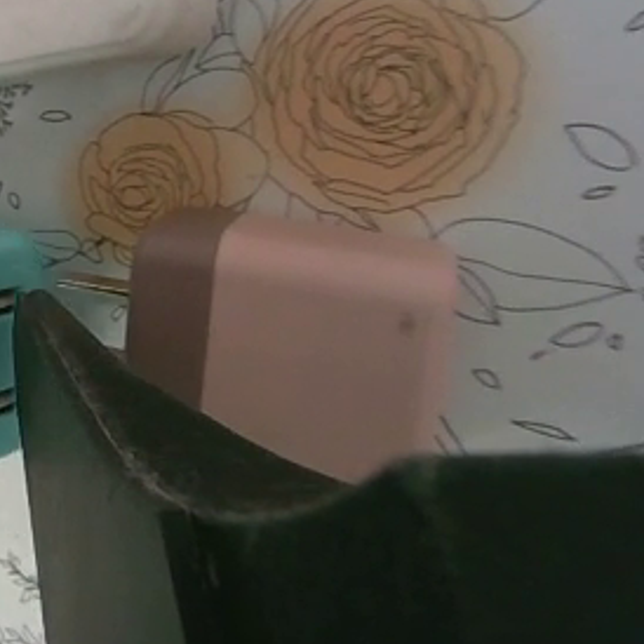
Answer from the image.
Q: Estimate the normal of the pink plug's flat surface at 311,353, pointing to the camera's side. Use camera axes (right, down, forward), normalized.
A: [-0.11, 0.25, -0.96]
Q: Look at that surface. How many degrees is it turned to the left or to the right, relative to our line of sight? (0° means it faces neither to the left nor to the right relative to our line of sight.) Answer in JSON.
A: {"direction": "left", "degrees": 7}
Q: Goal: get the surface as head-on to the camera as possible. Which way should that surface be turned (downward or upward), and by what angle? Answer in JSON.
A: {"turn": "up", "degrees": 16}
